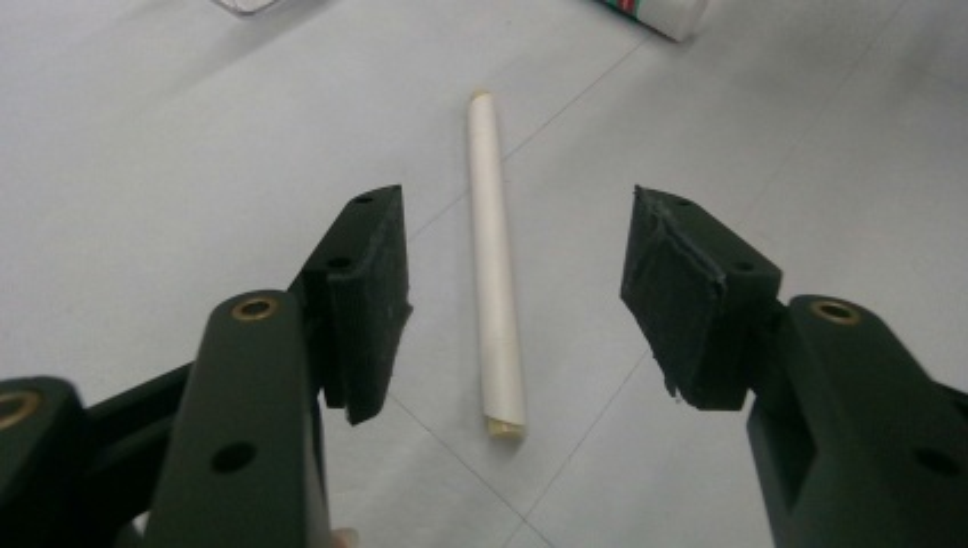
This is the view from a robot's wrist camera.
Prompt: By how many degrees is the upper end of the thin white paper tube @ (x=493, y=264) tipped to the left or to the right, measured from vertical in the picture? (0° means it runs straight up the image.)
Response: left by 4°

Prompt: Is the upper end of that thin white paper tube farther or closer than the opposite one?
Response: farther

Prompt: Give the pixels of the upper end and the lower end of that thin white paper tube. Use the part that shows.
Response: (x=481, y=92) and (x=505, y=436)

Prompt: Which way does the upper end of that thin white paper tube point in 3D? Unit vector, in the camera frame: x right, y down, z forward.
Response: (-0.05, -0.86, 0.50)

